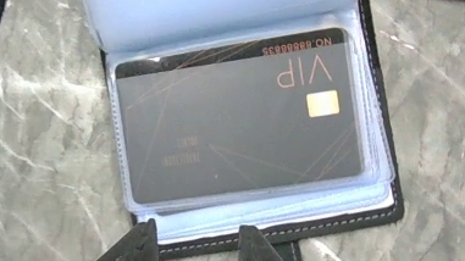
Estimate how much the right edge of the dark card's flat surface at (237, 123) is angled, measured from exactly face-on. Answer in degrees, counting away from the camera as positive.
-5
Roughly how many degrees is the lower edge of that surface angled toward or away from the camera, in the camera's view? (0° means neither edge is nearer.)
1° toward
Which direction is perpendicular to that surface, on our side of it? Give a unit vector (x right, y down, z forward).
[-0.09, 0.00, -1.00]
